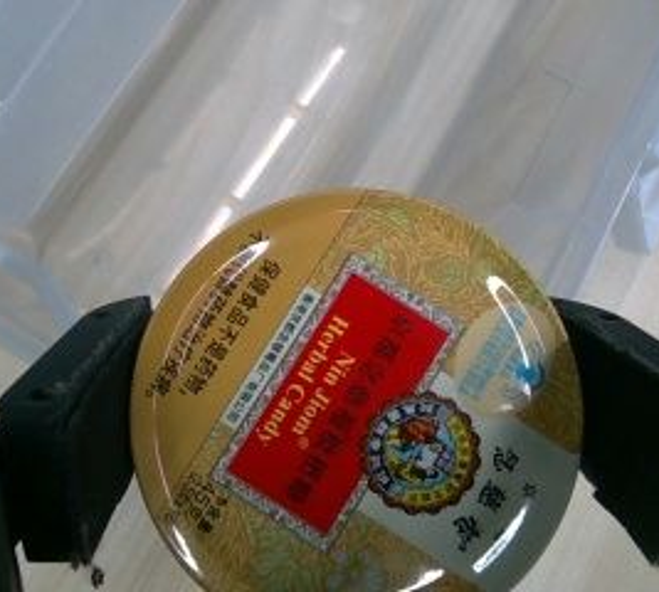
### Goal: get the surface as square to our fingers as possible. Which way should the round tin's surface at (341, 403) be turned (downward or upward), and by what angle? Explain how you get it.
Normal (right, down, forward): x=0.06, y=-0.11, z=-0.99
Fingers: x=-0.05, y=-0.30, z=0.95
Result: Turn it down by 24°.

